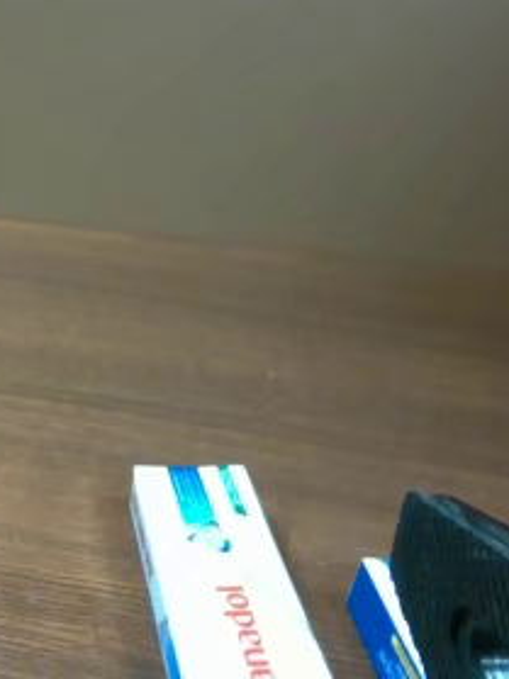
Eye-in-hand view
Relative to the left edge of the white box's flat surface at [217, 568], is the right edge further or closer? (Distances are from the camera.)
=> Further.
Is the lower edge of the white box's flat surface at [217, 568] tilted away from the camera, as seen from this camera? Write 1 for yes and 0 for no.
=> 0
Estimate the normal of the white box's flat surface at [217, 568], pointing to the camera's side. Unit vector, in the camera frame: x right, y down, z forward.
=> x=0.17, y=-0.85, z=-0.50
